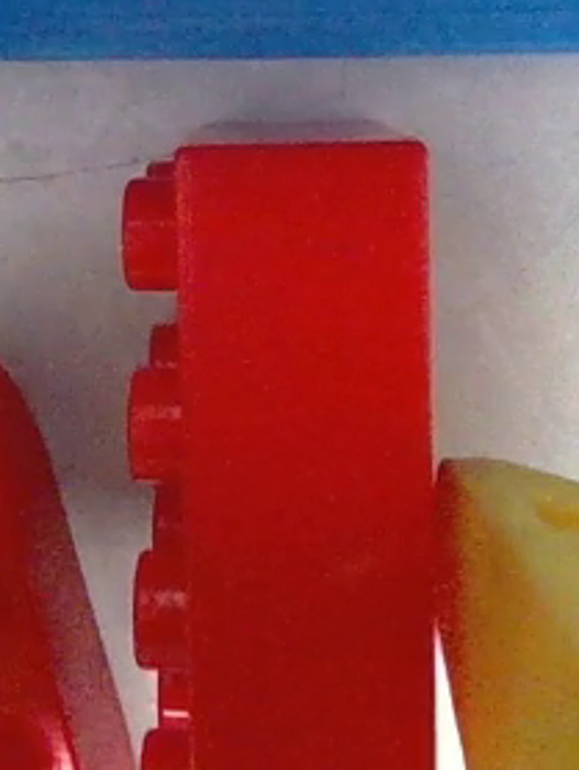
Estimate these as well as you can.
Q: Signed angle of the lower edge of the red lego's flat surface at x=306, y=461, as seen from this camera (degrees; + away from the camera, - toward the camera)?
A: 20
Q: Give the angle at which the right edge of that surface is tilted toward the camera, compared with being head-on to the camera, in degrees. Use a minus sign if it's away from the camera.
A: -6
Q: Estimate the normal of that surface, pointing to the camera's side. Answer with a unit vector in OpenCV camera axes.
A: (0.09, 0.28, -0.96)
